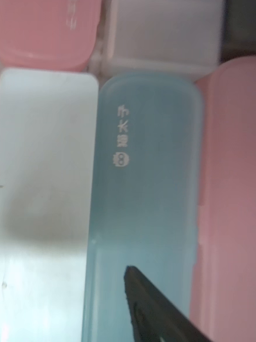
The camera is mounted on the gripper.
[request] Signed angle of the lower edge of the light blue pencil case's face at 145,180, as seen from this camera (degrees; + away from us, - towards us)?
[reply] 7
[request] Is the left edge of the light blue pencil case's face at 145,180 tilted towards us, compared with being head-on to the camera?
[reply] yes
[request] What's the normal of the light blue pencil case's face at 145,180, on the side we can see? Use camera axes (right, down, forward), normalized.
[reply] (0.41, 0.07, -0.91)
